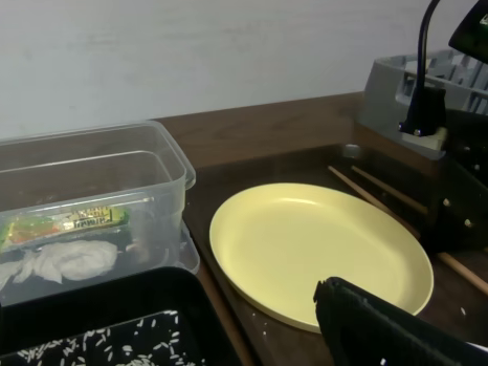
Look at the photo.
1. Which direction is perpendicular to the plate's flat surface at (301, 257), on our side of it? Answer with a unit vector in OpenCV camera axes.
x=0.10, y=-0.83, z=-0.56
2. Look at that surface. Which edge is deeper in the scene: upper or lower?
The upper edge
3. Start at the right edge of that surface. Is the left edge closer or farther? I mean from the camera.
Closer
